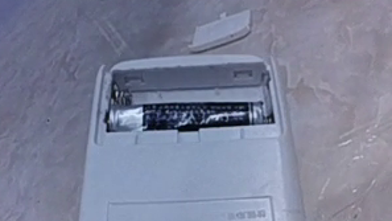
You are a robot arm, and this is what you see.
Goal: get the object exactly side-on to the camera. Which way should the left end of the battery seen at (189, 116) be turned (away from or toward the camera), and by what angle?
Turn it toward the camera by 7°
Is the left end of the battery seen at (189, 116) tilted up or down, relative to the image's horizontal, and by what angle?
Down by 2°
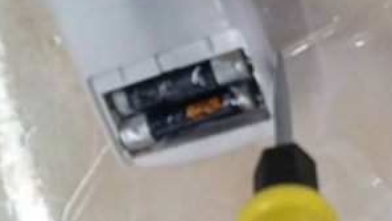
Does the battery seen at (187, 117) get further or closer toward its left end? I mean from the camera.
Further
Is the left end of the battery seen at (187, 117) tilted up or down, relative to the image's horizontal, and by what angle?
Down by 18°
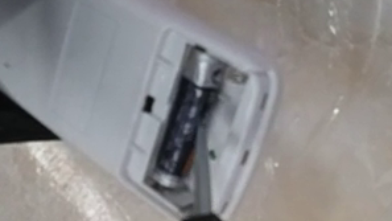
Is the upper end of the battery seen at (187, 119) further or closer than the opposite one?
Closer
